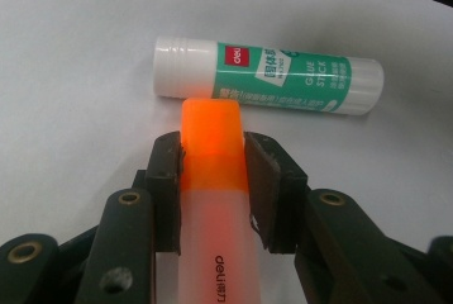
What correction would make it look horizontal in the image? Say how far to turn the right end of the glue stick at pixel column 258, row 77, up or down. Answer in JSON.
{"turn": "up", "degrees": 8}
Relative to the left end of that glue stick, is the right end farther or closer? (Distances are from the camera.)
Farther.
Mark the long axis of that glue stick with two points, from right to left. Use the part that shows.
column 380, row 94 and column 154, row 62
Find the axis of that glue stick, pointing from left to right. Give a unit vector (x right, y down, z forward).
x=0.97, y=0.12, z=0.19
